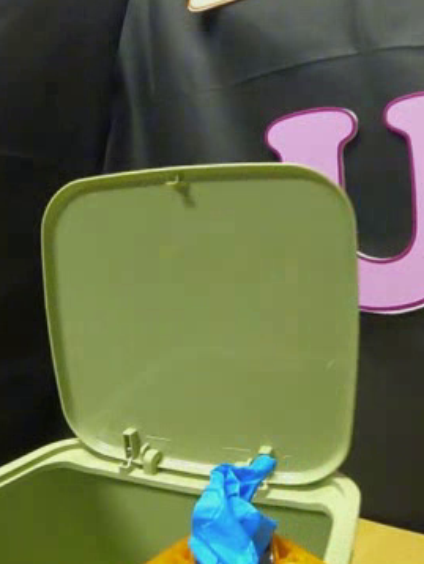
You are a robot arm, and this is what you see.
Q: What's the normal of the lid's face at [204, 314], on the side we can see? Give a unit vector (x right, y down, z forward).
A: (-0.34, 0.12, -0.93)
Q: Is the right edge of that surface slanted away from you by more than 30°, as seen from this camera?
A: no
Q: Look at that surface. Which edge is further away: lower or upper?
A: lower
